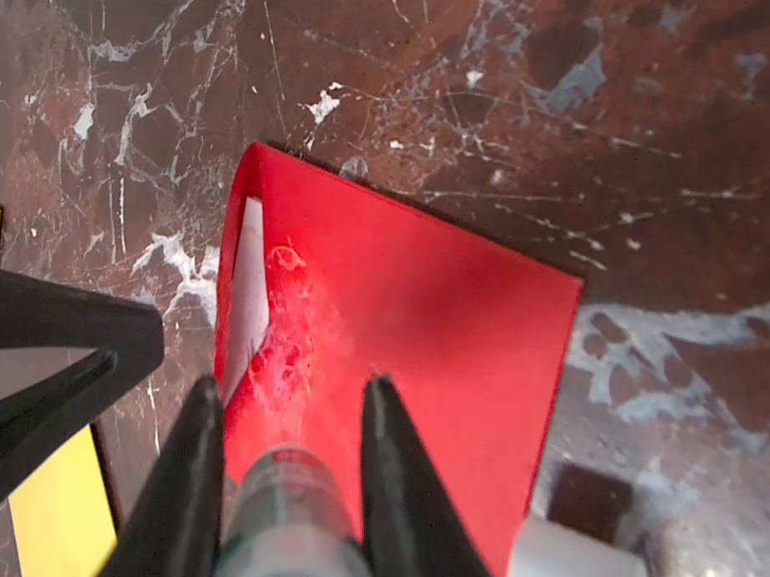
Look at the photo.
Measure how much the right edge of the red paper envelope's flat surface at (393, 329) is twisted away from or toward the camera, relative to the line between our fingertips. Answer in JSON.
{"direction": "toward", "degrees": 40}

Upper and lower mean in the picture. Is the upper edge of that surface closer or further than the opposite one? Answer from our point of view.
Closer

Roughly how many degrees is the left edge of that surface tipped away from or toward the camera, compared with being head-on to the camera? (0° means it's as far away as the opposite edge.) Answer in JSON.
{"direction": "away", "degrees": 32}

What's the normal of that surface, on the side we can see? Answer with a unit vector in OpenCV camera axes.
(-0.52, 0.19, -0.83)

